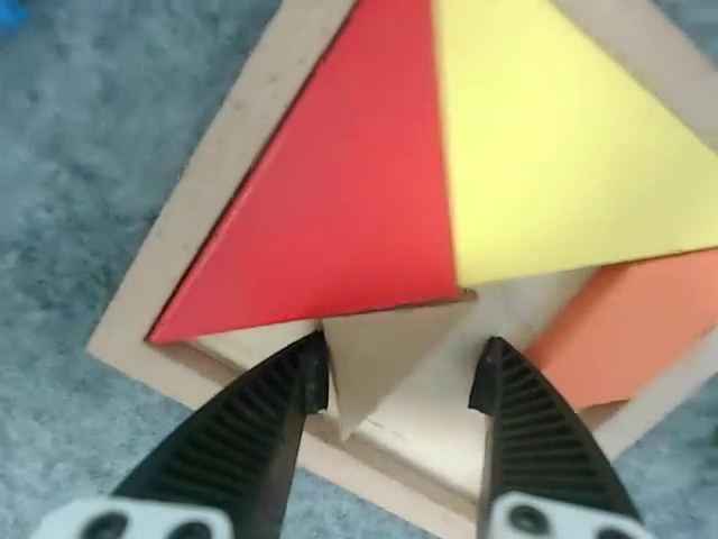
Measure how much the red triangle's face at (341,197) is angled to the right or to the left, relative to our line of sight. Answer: 1 degree to the right
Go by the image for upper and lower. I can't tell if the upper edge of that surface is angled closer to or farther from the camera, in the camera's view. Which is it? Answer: closer to the camera
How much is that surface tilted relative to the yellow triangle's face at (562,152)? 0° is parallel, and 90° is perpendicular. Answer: 1 degree
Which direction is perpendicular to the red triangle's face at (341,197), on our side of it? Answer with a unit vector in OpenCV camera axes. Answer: x=0.05, y=0.41, z=-0.91
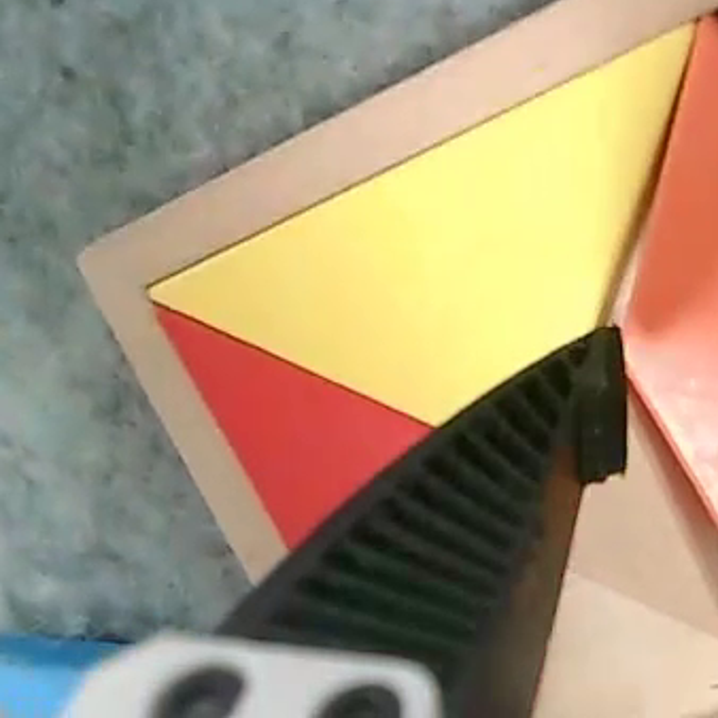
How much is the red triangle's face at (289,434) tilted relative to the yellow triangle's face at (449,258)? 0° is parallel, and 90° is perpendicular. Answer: 1 degree
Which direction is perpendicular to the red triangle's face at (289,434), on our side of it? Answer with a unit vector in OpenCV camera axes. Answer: x=-0.50, y=0.35, z=-0.79
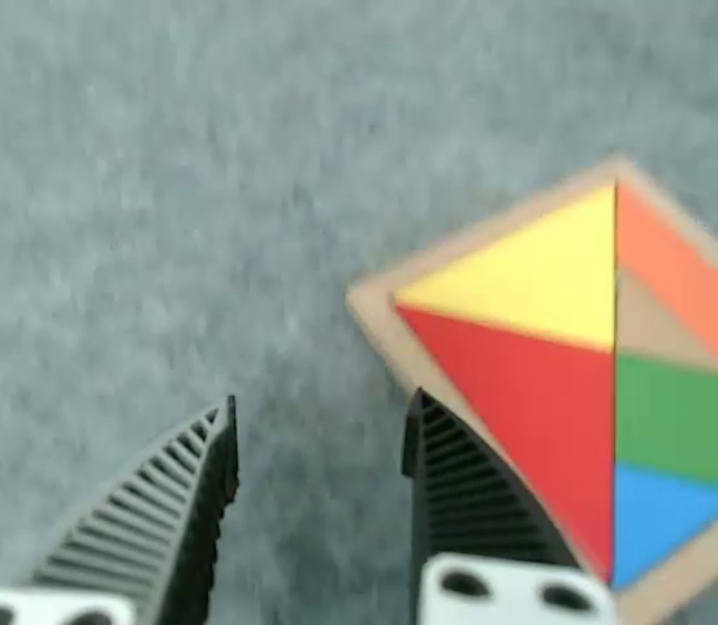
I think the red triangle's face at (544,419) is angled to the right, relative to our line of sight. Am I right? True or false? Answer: true
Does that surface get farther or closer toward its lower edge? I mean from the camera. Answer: closer
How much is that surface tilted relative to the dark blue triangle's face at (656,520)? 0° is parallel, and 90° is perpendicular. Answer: 1 degree
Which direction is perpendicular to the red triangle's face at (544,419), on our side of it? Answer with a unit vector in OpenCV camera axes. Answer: x=0.11, y=-0.38, z=-0.92
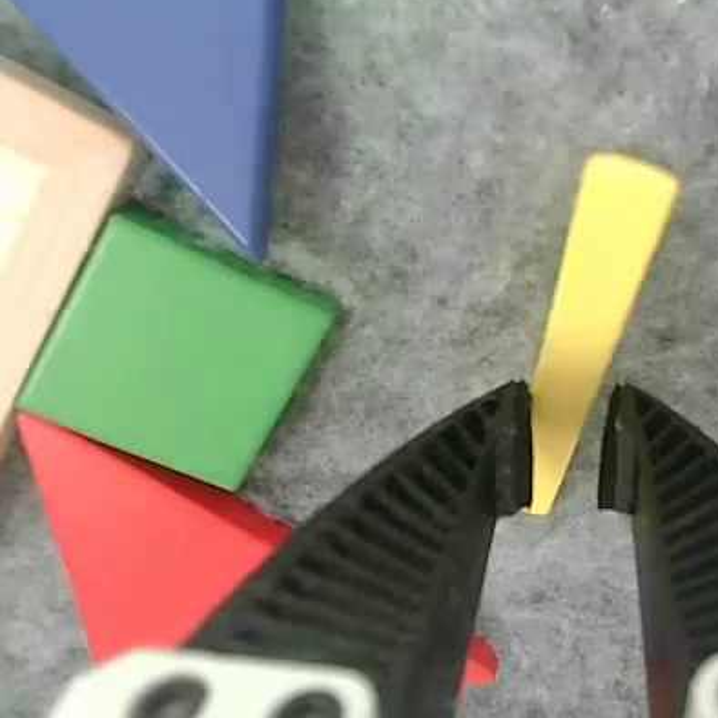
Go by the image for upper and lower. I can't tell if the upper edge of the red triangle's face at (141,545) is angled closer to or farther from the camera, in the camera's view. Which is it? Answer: closer to the camera
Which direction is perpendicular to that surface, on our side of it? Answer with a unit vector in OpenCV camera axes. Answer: x=-0.02, y=0.33, z=-0.95
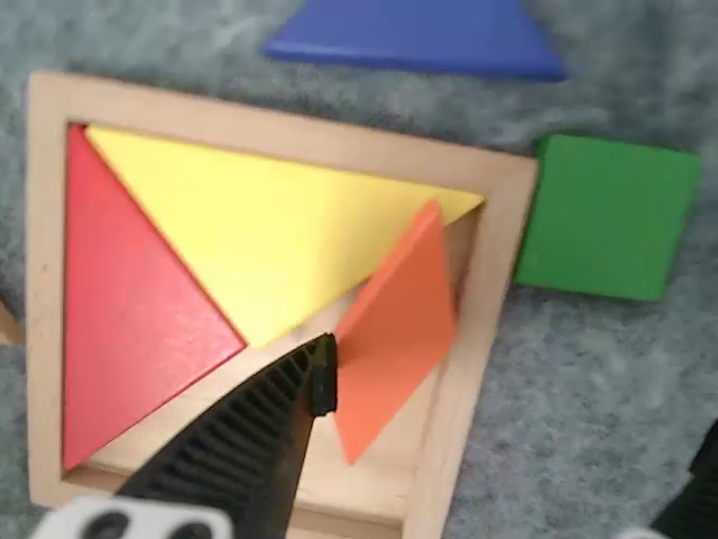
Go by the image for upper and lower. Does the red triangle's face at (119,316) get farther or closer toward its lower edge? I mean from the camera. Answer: farther
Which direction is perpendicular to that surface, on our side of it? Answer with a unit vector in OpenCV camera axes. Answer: x=-0.07, y=0.25, z=-0.96
